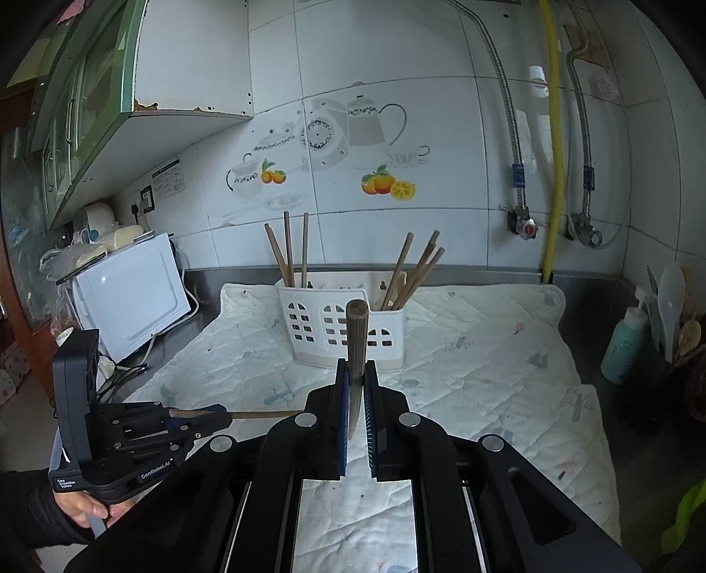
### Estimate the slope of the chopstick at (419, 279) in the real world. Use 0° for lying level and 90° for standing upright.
52 degrees

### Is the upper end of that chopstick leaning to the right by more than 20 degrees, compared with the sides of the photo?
Yes

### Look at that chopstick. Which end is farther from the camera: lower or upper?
Lower

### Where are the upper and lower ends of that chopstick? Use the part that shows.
(443, 248) and (394, 311)

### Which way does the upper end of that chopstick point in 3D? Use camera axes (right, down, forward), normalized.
(0.30, -0.58, -0.76)

